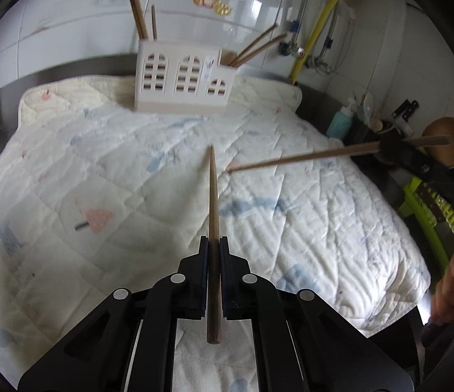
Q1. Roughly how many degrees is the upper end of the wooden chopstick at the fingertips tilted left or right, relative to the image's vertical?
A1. 0°

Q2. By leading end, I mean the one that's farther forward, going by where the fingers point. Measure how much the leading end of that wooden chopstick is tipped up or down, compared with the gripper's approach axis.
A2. Up by 28°

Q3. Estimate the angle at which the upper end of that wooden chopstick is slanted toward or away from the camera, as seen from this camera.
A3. Away by 44°

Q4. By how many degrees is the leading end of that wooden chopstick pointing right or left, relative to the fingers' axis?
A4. 0°

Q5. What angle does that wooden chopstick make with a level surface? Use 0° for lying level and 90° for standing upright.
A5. 2°

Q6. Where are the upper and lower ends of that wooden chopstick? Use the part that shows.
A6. (213, 145) and (214, 343)

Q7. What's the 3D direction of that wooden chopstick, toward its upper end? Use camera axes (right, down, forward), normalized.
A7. [-0.05, -0.69, 0.73]

